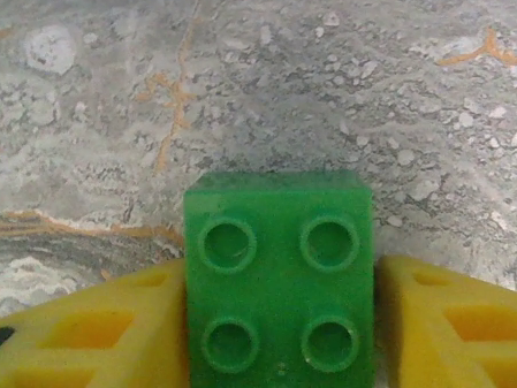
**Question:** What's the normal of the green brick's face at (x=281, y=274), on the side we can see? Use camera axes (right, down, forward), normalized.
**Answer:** [-0.06, 0.23, -0.97]

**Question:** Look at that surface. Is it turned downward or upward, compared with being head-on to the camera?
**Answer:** Down.

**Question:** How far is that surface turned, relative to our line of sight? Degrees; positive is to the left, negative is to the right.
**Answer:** 1

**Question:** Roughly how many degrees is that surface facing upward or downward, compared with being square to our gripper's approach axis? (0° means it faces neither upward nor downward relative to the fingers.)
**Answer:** 23 degrees up.

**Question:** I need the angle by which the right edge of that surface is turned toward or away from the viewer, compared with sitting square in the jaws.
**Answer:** 0 degrees.

